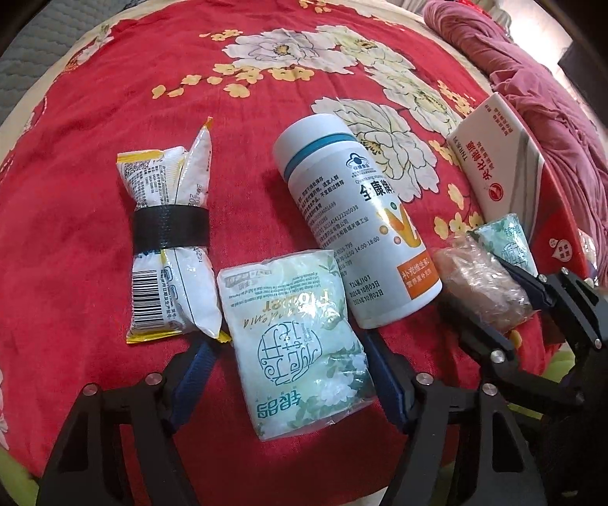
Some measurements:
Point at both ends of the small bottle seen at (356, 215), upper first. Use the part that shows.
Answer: (296, 122) and (406, 315)
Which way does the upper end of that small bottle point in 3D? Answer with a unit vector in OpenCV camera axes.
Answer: x=-0.44, y=-0.88, z=0.18
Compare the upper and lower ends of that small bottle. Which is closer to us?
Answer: Lower
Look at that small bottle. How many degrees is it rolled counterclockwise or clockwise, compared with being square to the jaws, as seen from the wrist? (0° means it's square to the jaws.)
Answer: 28° CCW
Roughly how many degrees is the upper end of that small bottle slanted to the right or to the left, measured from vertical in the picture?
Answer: 30° left
